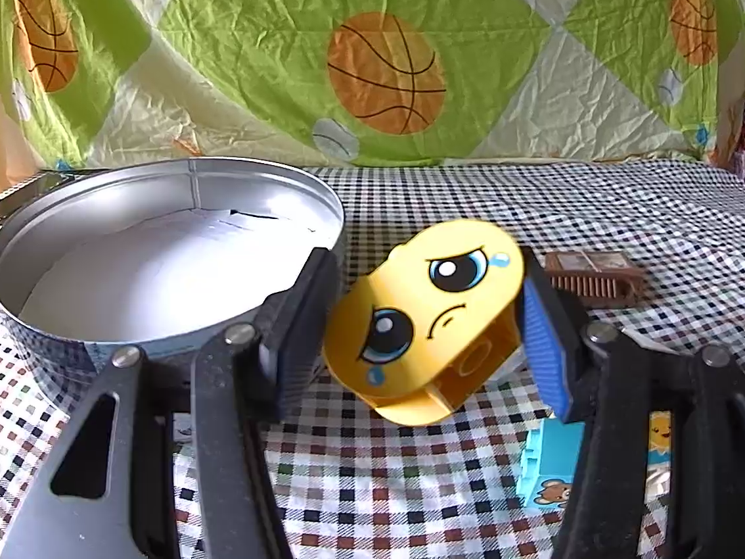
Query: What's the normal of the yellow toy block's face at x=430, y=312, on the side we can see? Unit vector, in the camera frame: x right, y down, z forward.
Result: x=-0.32, y=-0.55, z=-0.77
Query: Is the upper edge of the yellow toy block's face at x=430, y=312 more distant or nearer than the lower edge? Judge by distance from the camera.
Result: more distant
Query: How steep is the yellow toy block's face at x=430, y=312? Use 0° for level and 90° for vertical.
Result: 28 deg
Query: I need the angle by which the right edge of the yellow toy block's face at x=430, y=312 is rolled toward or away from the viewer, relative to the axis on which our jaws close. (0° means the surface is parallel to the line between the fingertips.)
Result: toward by 15 deg
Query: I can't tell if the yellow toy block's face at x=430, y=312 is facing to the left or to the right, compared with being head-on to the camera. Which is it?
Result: left
